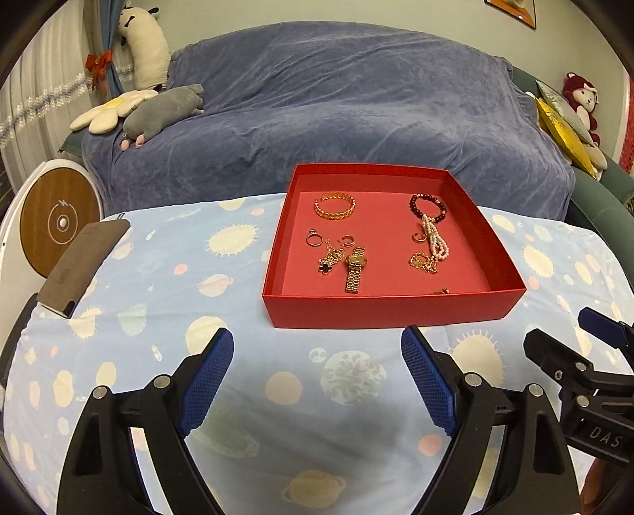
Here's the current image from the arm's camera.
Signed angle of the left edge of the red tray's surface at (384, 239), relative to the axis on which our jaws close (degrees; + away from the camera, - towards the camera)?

3

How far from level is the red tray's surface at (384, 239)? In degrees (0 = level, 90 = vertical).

1 degree

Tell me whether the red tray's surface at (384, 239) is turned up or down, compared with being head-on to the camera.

up

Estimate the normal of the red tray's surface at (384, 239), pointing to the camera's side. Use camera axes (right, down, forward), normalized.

[-0.04, -0.70, -0.72]

